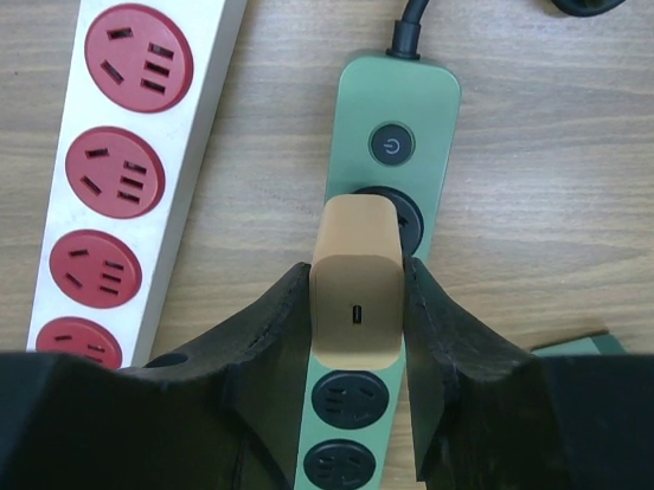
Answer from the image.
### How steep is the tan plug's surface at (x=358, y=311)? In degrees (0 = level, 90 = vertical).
3 degrees

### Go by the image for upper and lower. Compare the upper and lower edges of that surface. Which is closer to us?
the upper edge

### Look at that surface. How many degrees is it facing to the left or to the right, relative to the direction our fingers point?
0 degrees

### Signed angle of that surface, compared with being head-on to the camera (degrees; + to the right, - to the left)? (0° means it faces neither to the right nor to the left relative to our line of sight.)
-3

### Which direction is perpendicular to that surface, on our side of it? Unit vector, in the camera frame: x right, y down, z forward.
(-0.10, 0.41, -0.91)

